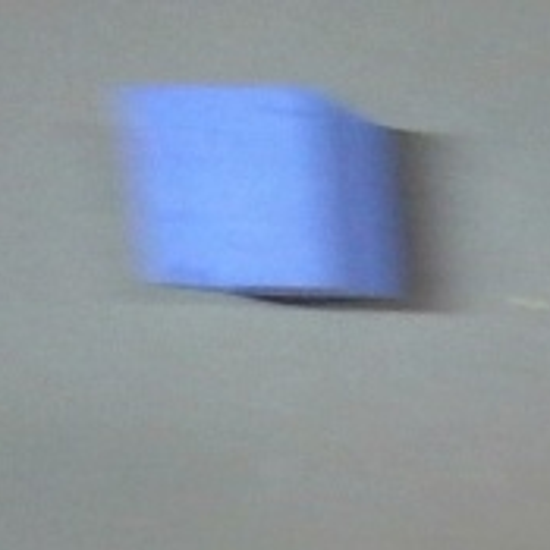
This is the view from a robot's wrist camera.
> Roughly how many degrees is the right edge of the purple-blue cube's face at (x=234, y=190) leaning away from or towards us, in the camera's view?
towards by 25 degrees
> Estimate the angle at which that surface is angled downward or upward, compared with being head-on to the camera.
up by 5 degrees
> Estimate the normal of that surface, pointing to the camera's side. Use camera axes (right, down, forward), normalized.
x=-0.41, y=-0.02, z=-0.91
